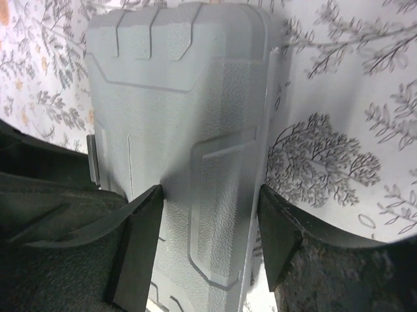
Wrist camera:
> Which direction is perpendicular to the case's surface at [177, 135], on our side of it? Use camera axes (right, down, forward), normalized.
[-0.56, 0.25, -0.79]
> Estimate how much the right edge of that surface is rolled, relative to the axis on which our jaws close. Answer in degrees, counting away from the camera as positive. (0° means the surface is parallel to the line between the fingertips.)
-33
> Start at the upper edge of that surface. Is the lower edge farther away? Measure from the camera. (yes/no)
Yes.
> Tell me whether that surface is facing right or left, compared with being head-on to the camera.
Left.
